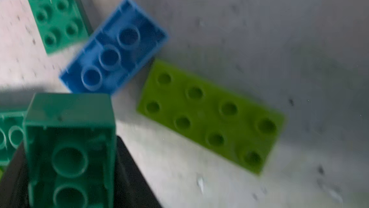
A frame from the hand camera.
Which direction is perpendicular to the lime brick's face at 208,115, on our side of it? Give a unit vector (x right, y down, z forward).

(0.15, 0.22, -0.96)

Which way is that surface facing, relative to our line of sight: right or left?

right

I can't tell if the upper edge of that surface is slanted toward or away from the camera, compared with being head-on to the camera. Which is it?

toward

